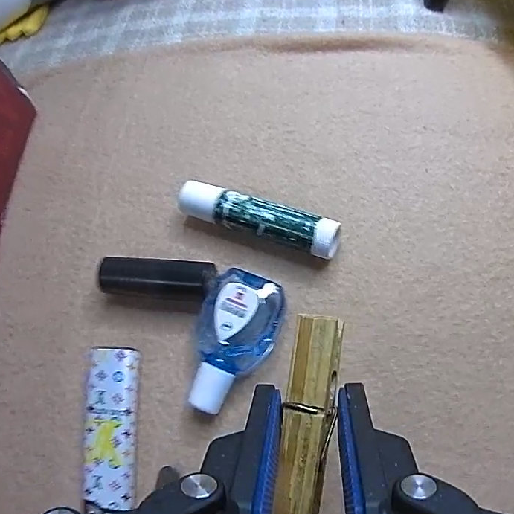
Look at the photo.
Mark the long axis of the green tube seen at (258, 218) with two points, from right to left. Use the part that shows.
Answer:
(338, 243) and (178, 193)
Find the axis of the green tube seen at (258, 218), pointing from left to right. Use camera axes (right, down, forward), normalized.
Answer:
[0.89, 0.30, -0.33]
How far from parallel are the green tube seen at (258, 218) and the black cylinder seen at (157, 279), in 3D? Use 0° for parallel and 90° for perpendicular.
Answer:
15 deg.
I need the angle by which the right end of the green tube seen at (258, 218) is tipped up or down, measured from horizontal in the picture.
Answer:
Down by 17 deg.
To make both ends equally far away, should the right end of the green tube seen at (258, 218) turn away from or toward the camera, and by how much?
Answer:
Turn it away from the camera by 21 deg.
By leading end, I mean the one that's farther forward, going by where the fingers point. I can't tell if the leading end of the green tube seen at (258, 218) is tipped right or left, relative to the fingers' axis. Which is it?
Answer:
Left.
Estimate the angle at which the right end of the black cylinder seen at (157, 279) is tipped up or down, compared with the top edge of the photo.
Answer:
Down by 5 deg.
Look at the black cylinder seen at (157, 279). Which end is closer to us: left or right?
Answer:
Right.
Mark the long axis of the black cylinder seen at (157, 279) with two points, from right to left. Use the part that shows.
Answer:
(216, 284) and (97, 274)
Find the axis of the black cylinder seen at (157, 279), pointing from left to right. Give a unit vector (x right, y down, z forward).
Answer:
[0.97, 0.07, -0.23]
